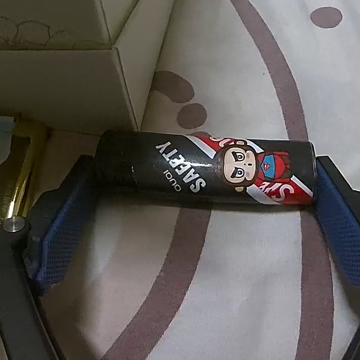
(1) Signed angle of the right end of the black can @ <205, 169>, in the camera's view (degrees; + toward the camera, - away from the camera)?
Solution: 4
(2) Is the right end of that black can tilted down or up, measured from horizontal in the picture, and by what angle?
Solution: 5° down
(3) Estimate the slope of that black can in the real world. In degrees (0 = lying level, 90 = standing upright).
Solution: 0°
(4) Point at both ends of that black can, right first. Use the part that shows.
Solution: <316, 175> and <95, 156>
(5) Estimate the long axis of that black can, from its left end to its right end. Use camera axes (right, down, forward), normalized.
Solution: [0.98, 0.10, -0.14]
